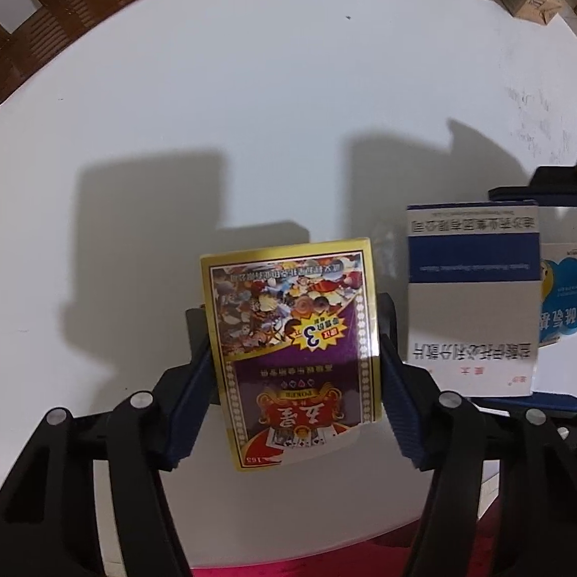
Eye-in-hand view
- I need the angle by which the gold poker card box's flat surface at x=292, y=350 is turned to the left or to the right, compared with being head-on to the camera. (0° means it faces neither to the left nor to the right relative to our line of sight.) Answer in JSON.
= {"direction": "left", "degrees": 1}
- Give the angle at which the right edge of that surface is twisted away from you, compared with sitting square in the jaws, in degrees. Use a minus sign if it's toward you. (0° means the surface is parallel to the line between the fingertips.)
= -1
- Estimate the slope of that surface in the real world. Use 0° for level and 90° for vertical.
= 1 degree
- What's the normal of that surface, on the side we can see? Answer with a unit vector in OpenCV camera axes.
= (-0.03, 0.05, -1.00)
